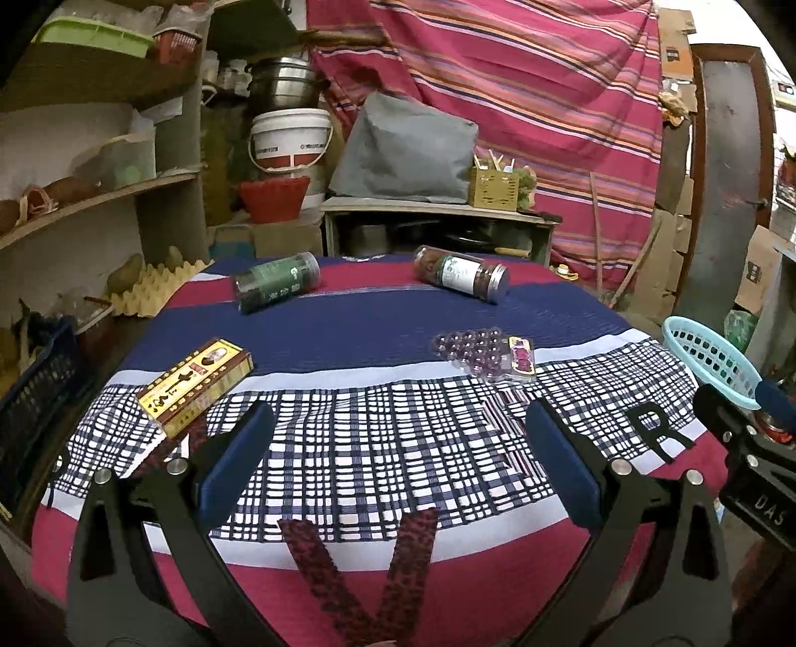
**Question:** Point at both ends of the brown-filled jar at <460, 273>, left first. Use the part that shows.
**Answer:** <412, 258> and <507, 288>

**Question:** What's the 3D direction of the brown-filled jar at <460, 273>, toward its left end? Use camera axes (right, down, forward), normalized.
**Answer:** x=-0.77, y=-0.35, z=0.54

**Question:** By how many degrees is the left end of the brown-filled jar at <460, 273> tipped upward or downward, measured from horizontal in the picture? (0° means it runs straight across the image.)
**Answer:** 17 degrees upward

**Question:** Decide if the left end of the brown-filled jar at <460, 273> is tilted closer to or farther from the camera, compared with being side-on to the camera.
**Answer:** farther from the camera

